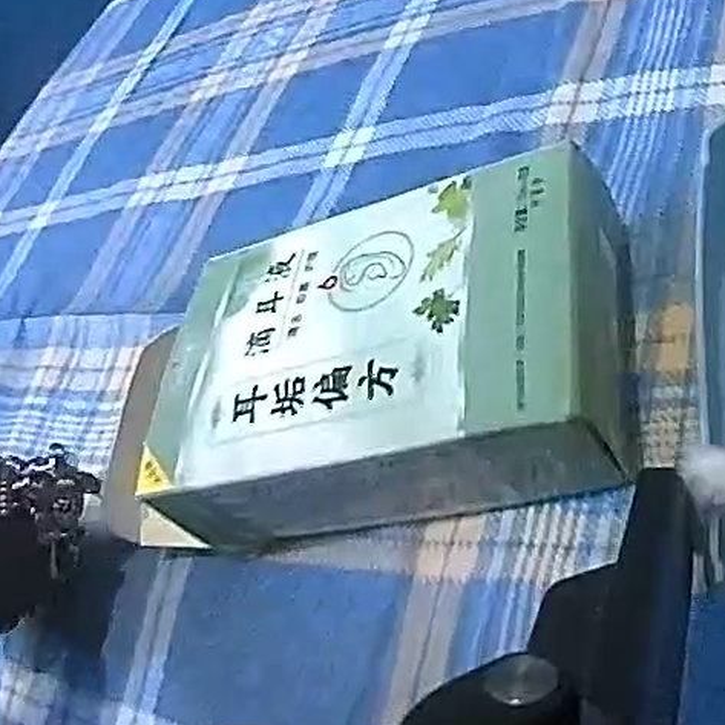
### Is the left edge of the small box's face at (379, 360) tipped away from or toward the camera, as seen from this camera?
away from the camera

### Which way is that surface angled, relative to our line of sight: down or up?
up

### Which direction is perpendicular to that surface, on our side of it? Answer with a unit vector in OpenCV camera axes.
x=-0.53, y=-0.53, z=-0.67

